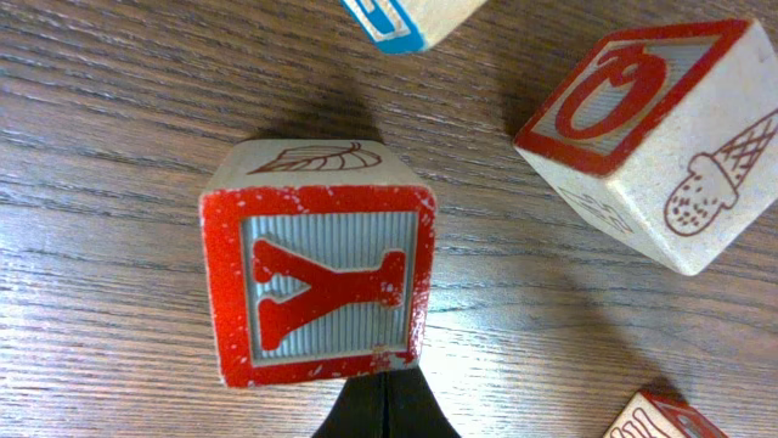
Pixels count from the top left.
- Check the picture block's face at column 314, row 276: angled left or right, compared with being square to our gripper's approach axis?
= right
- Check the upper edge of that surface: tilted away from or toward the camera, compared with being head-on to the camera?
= toward
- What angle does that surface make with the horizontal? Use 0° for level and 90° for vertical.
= 1°
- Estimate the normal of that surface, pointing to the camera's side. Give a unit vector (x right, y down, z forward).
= (0.21, 0.36, -0.91)
